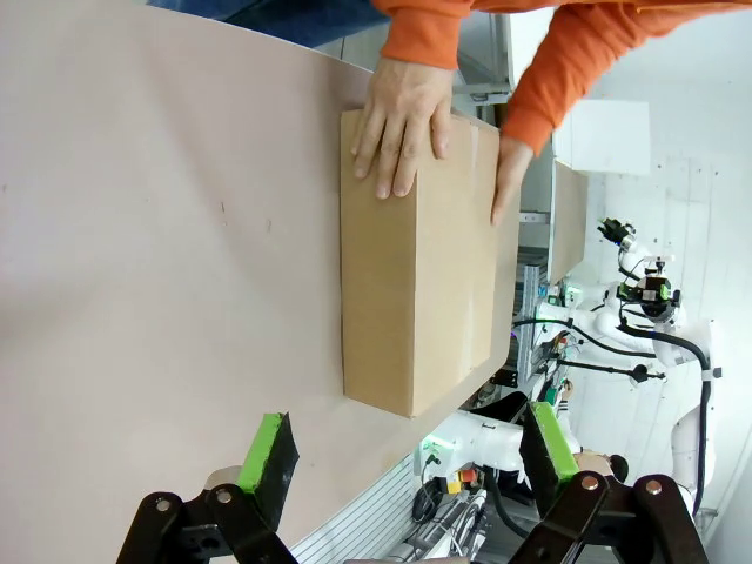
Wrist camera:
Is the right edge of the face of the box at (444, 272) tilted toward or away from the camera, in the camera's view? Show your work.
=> Normal (right, down, forward): (0.80, 0.13, -0.58)
Result: Away from the camera.
